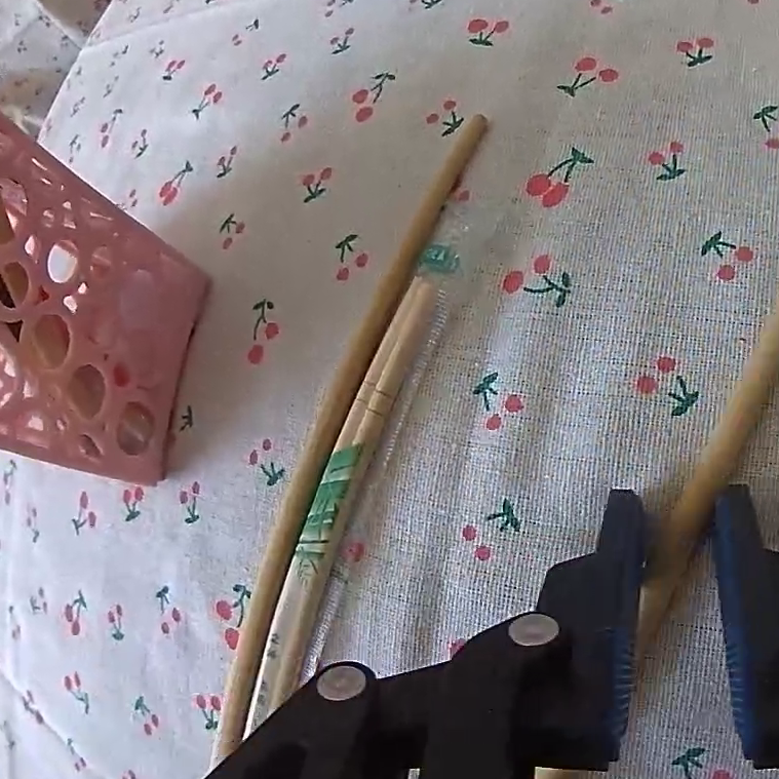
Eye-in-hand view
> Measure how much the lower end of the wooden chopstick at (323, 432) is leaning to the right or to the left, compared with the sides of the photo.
Left by 22 deg
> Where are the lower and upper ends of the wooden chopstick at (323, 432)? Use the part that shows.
(223, 767) and (486, 118)
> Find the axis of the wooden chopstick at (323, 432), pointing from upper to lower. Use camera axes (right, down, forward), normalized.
(-0.42, 0.91, -0.02)
